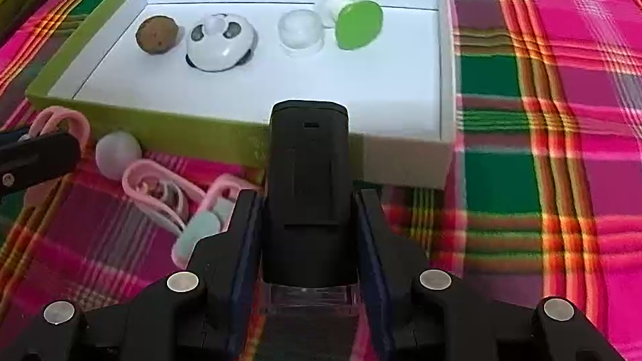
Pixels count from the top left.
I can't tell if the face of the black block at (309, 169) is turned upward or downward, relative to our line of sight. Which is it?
Up

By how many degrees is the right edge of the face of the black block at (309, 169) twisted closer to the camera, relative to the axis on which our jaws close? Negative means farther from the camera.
2

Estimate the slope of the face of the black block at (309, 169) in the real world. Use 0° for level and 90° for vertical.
8°

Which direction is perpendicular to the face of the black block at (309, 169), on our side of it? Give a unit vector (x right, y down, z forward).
(0.01, -0.46, -0.89)

